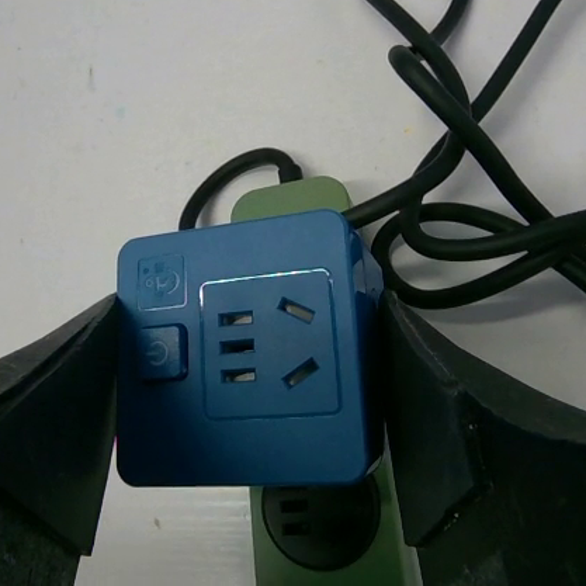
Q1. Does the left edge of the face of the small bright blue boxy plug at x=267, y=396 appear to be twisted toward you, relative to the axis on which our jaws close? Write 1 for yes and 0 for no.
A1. 0

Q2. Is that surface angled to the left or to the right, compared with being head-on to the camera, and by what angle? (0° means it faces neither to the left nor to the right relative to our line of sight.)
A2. Left by 19°.

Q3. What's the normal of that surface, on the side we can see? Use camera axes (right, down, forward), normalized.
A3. x=-0.29, y=-0.17, z=-0.94

